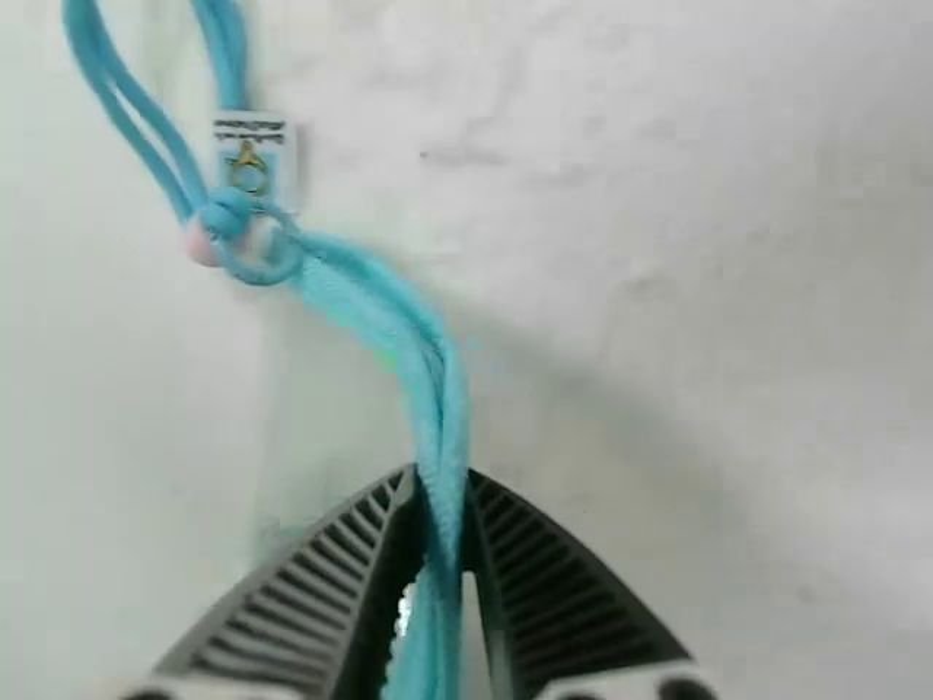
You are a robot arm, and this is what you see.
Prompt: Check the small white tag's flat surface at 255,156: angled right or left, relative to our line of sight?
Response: Left

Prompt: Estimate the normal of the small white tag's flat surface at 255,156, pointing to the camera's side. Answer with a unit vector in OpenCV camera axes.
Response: x=-0.30, y=0.32, z=-0.90

